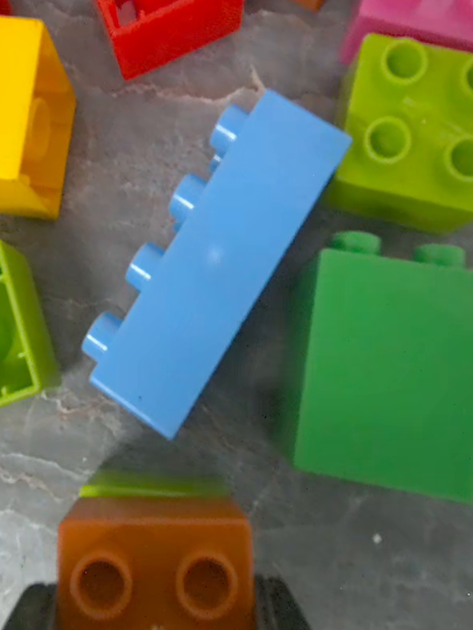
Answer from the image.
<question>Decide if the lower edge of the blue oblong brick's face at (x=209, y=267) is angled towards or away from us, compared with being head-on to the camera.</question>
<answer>towards</answer>
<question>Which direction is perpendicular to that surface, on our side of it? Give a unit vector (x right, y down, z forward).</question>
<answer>[0.07, -0.10, -0.99]</answer>
